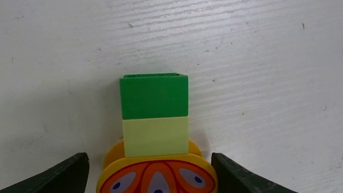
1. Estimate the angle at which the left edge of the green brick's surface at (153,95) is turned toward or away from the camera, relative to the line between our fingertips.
6° toward
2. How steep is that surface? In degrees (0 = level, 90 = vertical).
1°
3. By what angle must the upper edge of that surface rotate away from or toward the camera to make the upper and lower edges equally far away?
turn it 6° away from the camera
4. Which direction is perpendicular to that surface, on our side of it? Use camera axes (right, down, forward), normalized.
(0.15, 0.10, -0.98)
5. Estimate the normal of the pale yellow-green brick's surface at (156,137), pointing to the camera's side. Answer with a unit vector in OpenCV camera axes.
(0.16, 0.12, -0.98)
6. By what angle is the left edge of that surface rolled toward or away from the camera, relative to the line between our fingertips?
6° toward
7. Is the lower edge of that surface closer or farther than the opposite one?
farther
